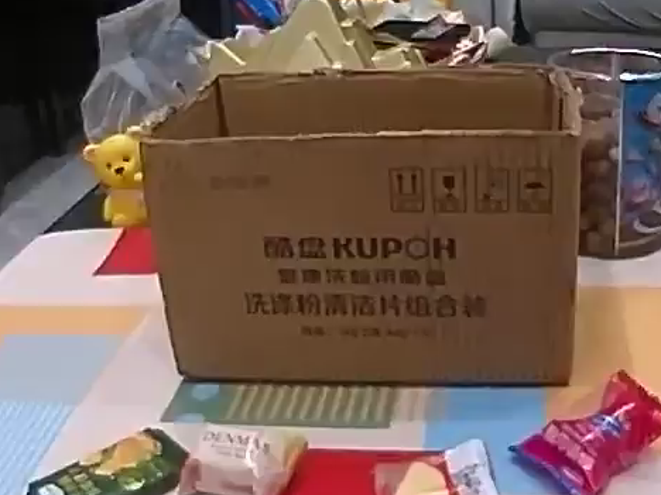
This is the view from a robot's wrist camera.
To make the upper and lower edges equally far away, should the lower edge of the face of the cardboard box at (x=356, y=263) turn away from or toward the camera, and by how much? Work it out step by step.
Normal (right, down, forward): [-0.19, 0.44, -0.88]
Result: Turn it 28 degrees toward the camera
